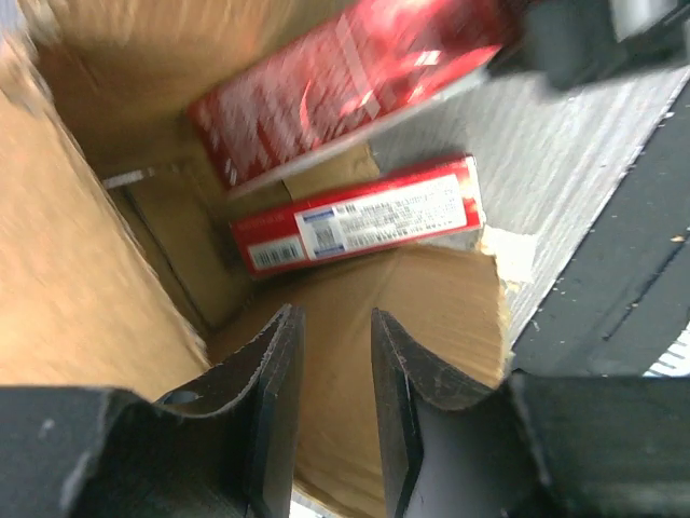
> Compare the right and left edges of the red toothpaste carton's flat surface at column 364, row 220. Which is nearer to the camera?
Right
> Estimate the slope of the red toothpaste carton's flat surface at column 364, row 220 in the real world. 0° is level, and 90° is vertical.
3 degrees
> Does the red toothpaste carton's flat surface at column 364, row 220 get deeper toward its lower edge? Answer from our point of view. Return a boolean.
True
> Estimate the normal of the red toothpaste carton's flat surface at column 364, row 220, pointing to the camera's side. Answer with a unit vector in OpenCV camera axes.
x=-0.23, y=0.41, z=-0.88
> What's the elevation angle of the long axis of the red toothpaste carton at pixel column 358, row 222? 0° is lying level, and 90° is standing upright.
2 degrees
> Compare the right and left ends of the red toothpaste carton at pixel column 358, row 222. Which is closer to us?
Right
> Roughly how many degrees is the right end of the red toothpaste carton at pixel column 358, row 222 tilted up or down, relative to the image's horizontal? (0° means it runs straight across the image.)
Up by 16 degrees
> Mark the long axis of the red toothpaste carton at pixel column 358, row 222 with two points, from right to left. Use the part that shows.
column 480, row 187 and column 239, row 256
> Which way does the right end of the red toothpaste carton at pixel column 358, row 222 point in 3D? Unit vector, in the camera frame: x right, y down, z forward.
x=0.91, y=-0.23, z=-0.34
